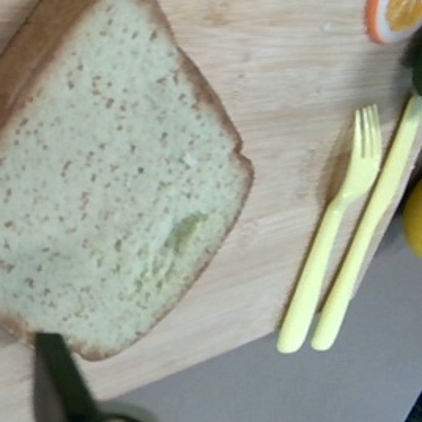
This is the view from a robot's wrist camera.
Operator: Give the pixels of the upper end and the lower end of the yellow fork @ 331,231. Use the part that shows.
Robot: 383,106 and 281,352
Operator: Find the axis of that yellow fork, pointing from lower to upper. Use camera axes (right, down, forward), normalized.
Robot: x=0.24, y=-0.82, z=-0.52
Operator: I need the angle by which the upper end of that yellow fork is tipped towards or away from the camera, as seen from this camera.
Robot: 31° towards the camera
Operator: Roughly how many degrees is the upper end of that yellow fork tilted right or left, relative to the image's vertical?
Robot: 23° right
